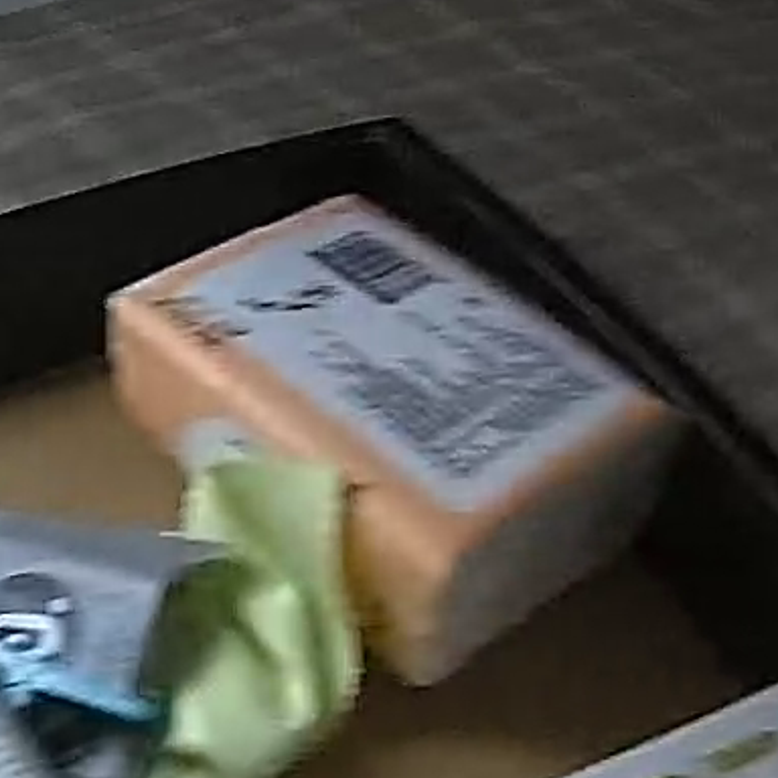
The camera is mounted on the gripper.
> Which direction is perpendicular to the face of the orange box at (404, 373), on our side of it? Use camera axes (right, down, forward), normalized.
(0.10, -0.76, -0.64)
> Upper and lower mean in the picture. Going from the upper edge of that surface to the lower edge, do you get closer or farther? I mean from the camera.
Closer.
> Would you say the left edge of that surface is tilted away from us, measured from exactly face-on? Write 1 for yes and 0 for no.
0
